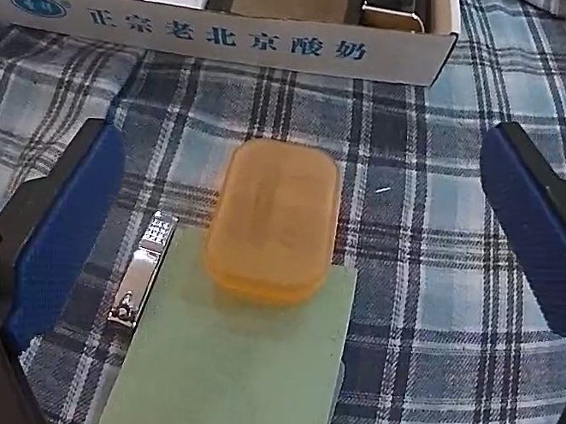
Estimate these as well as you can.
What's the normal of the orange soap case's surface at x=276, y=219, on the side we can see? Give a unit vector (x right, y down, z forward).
(0.09, -0.44, -0.89)
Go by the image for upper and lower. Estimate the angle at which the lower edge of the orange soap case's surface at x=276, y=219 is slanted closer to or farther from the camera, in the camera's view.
closer by 26 deg
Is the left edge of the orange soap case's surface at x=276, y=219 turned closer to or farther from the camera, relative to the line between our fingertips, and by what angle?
closer by 6 deg
